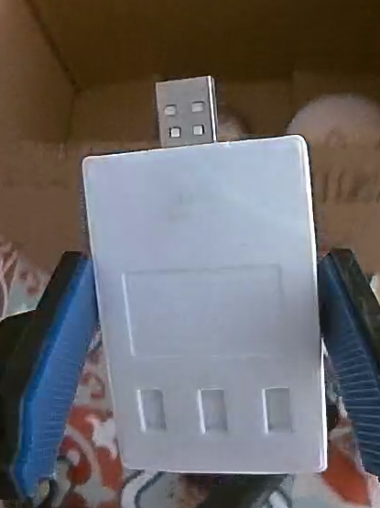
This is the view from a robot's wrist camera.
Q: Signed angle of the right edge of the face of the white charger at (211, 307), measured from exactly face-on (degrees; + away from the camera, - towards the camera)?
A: -10
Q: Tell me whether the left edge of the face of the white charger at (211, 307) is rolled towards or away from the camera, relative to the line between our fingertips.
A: Away from the camera
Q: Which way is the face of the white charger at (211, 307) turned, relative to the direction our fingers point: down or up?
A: Up
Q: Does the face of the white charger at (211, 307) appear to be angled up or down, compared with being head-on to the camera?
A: Down
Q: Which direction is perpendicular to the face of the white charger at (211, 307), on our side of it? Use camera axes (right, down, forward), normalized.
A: [-0.20, 0.18, -0.96]
